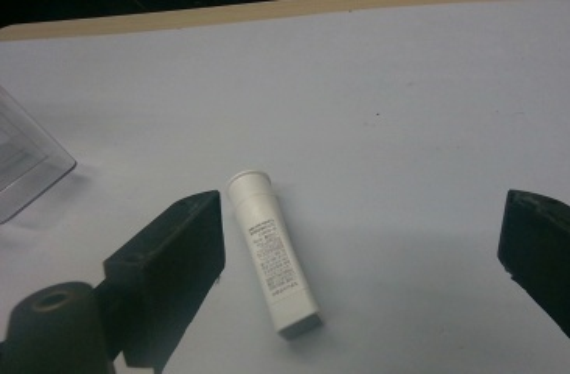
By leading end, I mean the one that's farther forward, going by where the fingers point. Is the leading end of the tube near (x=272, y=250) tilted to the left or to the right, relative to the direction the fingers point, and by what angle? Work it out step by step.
Ends: upper (x=243, y=172); lower (x=302, y=332)
Axis, lower to upper (right, down, forward): (-0.32, -0.70, 0.64)
Fingers: (0.12, -0.31, 0.94)
Result: left by 27 degrees
